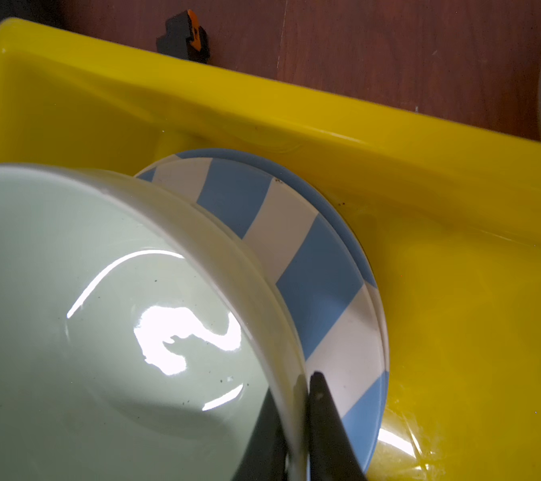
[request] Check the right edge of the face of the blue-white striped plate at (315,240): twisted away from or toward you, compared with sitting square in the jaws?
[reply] Toward
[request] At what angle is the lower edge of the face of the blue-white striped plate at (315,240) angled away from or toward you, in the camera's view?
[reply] Away by 2°
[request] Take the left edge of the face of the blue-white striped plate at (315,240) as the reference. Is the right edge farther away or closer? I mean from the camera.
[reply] Closer
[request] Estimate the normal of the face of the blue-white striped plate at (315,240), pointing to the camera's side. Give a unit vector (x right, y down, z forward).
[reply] (-0.36, 0.04, -0.93)
